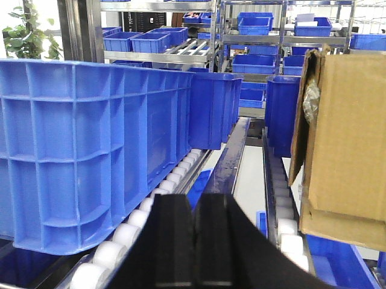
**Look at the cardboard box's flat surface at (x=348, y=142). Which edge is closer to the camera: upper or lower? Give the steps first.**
Normal (right, down, forward): [-0.33, 0.18, -0.93]
Result: The upper edge

